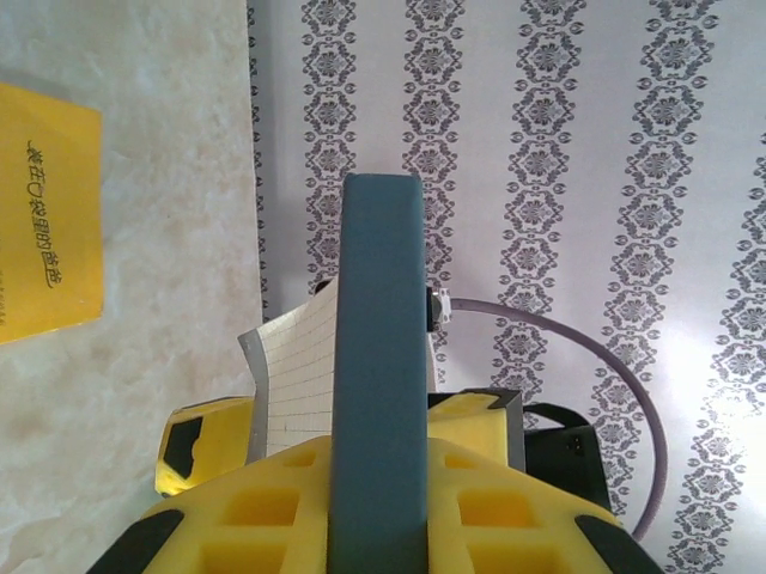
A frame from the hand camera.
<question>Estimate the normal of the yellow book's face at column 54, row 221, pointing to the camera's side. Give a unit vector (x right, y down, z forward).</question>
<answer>(0.97, 0.09, -0.21)</answer>
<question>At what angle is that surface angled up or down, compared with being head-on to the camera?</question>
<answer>3 deg down</answer>
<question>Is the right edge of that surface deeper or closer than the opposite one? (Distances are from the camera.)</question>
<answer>Deeper</answer>
